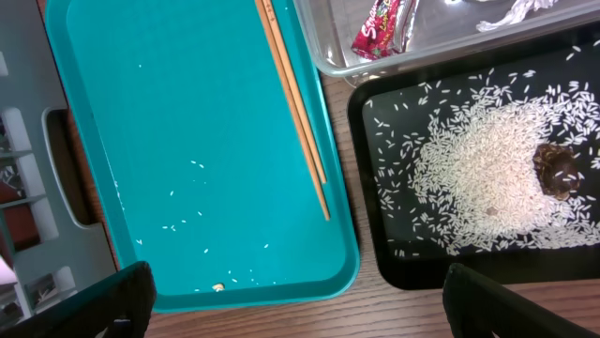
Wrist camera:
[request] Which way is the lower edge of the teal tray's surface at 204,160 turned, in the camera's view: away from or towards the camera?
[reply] Away.
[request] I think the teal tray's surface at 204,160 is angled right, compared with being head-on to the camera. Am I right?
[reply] No.
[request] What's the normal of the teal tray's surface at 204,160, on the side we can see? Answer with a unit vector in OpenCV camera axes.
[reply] x=-0.26, y=0.16, z=-0.95
